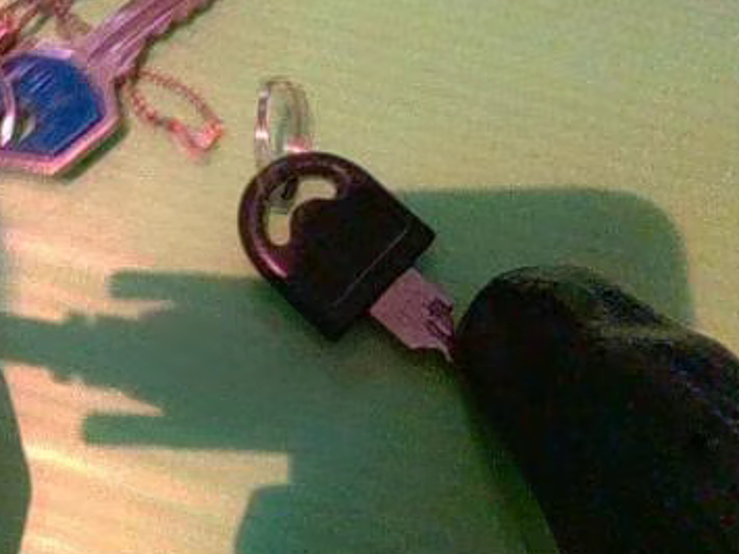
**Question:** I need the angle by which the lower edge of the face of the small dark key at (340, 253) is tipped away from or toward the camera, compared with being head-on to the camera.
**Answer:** 19 deg toward

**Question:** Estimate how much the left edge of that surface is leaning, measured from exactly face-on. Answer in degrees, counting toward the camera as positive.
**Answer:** 7

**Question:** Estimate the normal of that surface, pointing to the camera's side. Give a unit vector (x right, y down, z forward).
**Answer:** (0.15, -0.30, -0.94)

